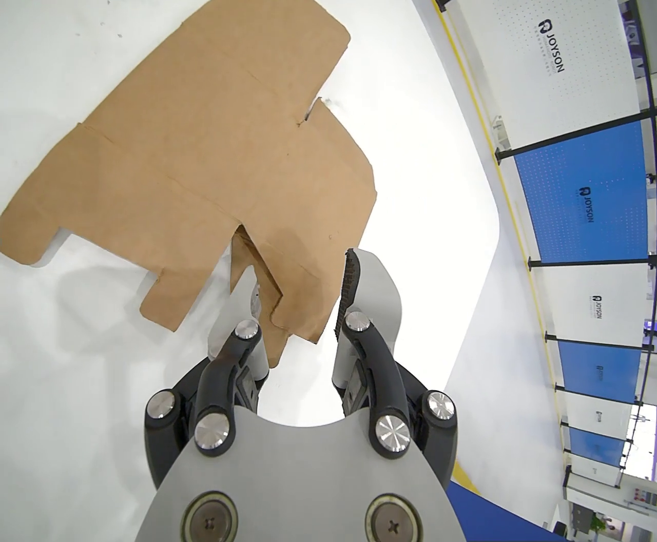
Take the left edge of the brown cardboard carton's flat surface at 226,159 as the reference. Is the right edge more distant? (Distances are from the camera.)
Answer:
Yes
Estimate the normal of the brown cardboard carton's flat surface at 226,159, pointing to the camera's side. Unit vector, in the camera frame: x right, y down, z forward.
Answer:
(0.60, -0.01, -0.80)
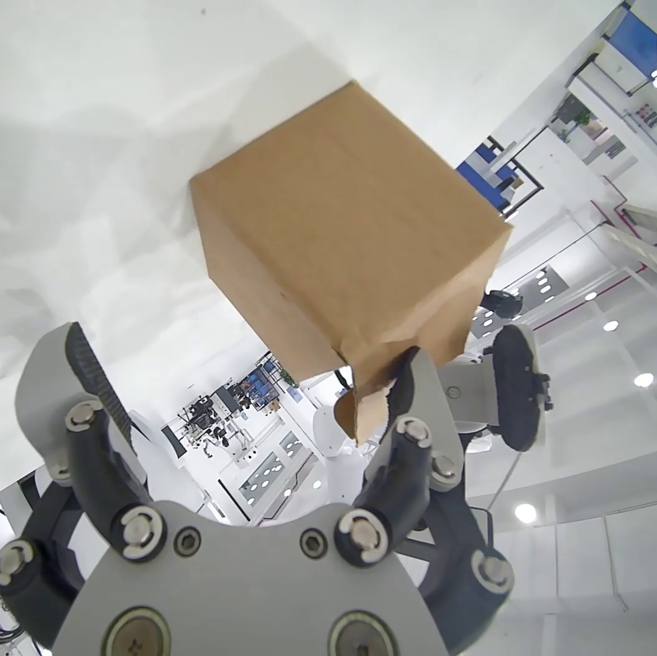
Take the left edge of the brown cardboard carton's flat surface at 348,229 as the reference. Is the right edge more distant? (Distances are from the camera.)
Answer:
Yes
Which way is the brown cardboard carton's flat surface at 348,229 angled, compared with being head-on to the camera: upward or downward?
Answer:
Up
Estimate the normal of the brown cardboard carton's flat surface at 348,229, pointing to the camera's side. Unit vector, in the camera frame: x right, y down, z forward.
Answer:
(0.26, -0.24, -0.93)
